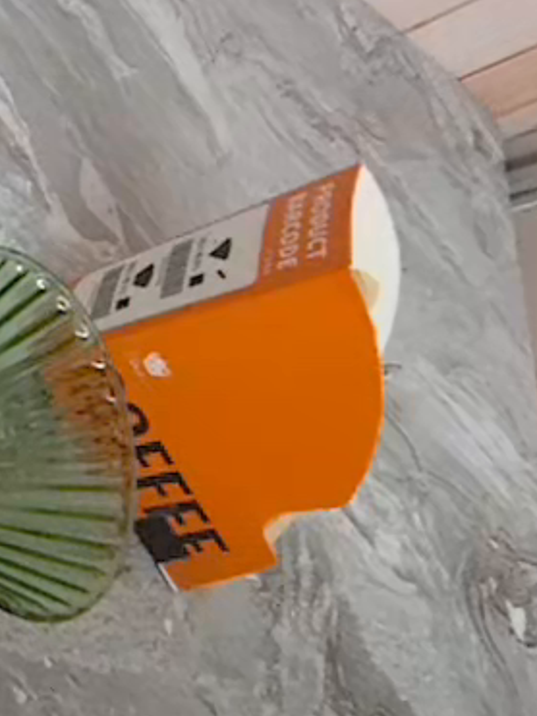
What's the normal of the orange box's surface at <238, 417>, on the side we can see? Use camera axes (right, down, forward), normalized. x=-0.20, y=0.59, z=-0.78
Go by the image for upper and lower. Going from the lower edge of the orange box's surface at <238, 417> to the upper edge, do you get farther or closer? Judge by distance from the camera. Closer.
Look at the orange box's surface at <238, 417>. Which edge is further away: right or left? Left.
